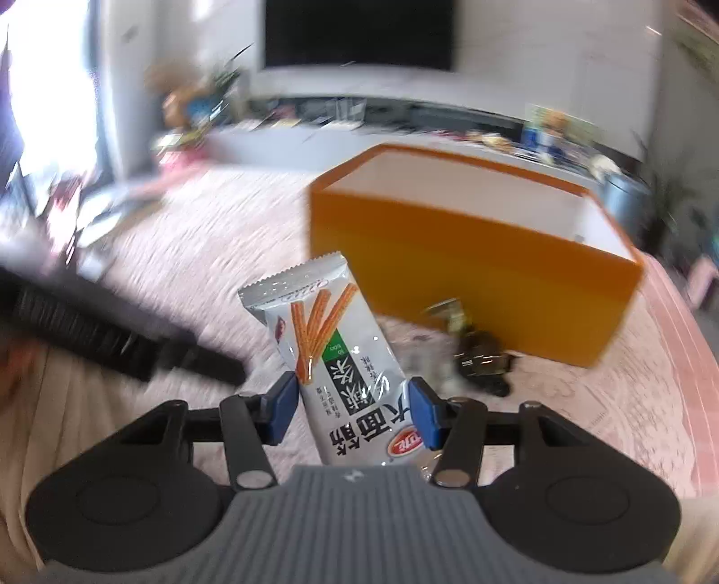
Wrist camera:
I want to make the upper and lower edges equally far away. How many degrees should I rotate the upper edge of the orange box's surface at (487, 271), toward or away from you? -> turn it away from me by 30°
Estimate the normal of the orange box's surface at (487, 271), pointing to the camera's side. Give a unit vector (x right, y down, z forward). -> x=-0.35, y=0.55, z=-0.76
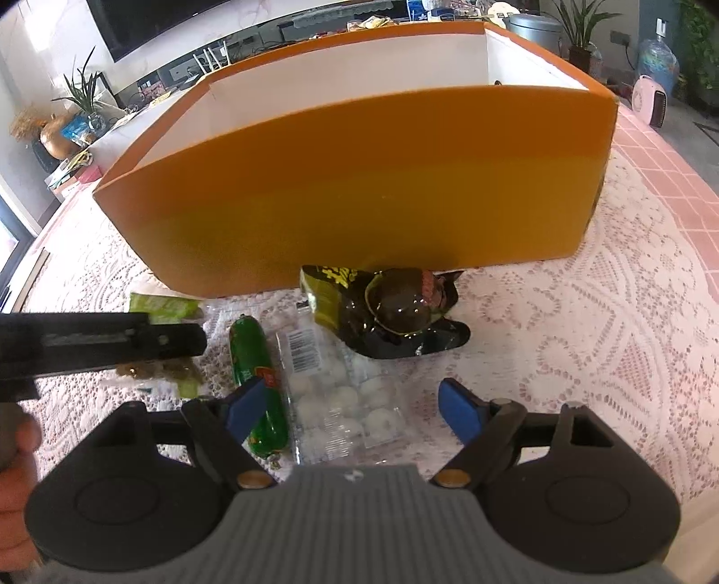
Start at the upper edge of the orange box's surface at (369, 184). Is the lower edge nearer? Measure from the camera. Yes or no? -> no
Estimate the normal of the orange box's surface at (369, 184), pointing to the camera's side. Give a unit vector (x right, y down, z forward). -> x=-0.01, y=0.80, z=-0.60
